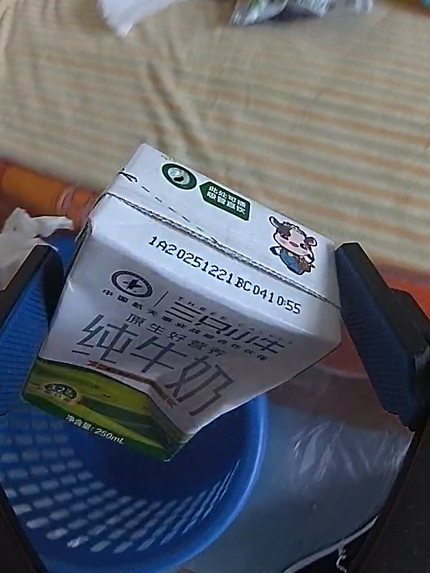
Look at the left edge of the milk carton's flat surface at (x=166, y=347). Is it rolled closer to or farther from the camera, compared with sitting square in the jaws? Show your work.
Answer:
Normal (right, down, forward): (-0.18, 0.65, -0.74)
Line between the fingertips: (1.00, -0.01, 0.05)
Result: Farther
